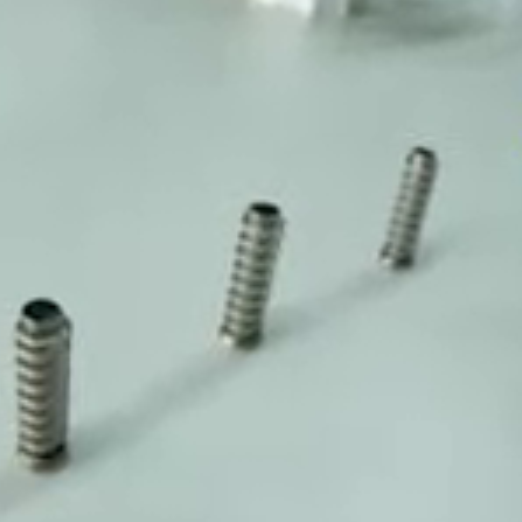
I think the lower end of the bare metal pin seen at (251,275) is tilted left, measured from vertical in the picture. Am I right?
Yes
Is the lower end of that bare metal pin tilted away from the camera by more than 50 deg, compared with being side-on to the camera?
No
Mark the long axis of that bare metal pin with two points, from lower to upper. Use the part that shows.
(235,347) and (266,203)
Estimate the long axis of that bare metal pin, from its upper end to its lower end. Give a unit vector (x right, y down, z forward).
(-0.18, 0.83, 0.54)
